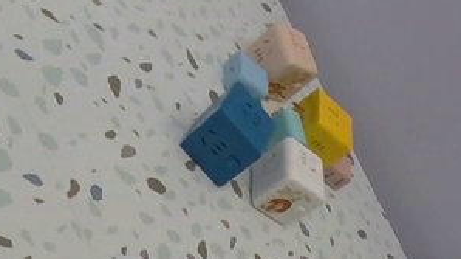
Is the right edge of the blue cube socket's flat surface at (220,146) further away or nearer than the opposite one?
Nearer
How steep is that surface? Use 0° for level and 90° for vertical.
90°
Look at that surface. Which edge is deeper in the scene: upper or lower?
The lower edge
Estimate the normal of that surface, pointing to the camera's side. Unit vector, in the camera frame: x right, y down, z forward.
x=-0.31, y=0.41, z=-0.86
